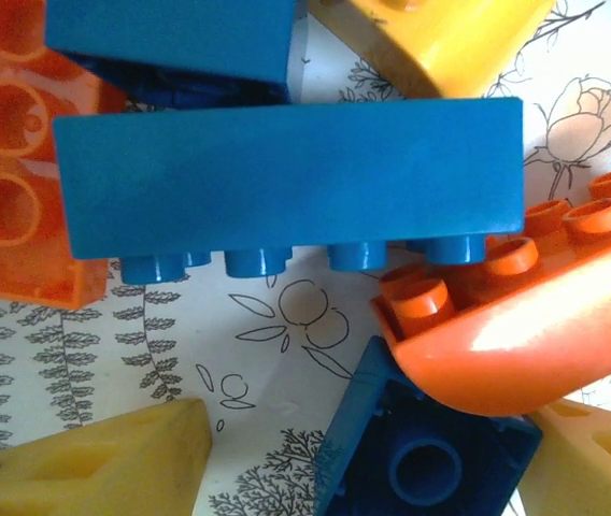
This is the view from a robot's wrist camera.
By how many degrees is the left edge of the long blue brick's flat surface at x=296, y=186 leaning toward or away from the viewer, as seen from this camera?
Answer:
3° away
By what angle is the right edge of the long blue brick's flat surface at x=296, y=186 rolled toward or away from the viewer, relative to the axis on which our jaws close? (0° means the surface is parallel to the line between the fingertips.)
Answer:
4° away
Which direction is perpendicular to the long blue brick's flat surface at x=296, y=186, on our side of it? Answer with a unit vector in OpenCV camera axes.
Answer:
x=-0.04, y=0.15, z=-0.99
